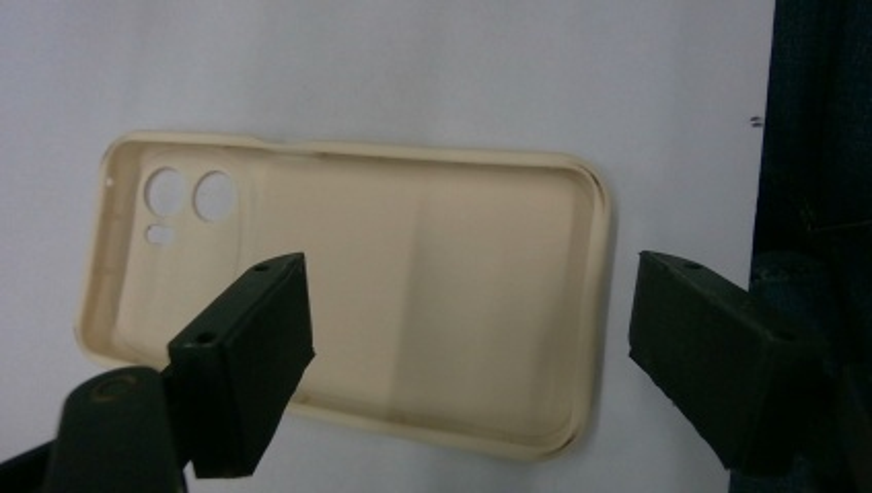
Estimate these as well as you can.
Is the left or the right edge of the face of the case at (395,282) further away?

Left

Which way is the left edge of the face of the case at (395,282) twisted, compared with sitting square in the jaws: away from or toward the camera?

Away

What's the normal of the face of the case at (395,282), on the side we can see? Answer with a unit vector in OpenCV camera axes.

x=-0.23, y=-0.07, z=-0.97

